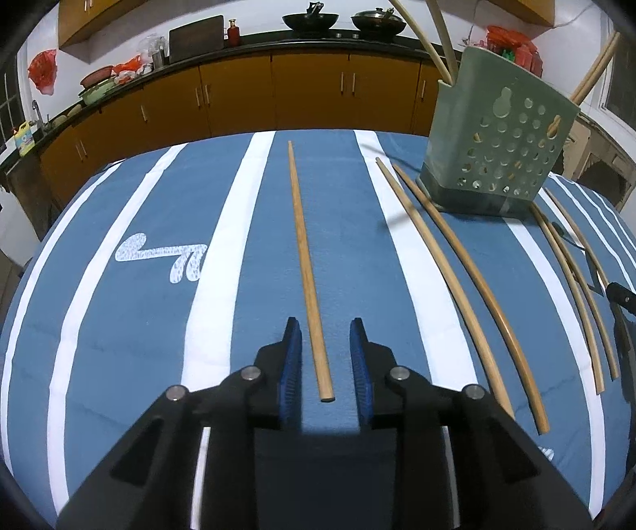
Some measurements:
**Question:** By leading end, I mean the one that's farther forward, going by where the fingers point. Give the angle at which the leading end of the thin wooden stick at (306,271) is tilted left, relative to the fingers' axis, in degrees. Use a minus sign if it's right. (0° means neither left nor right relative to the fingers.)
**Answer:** 11

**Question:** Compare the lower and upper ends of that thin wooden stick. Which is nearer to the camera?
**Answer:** lower

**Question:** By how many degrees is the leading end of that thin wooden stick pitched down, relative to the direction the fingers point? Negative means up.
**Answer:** -36

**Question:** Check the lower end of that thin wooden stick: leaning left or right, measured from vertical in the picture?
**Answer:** right

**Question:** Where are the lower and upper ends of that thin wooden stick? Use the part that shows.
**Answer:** (327,402) and (289,141)

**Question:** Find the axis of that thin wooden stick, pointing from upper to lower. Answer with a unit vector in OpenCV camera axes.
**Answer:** x=0.14, y=0.77, z=-0.62

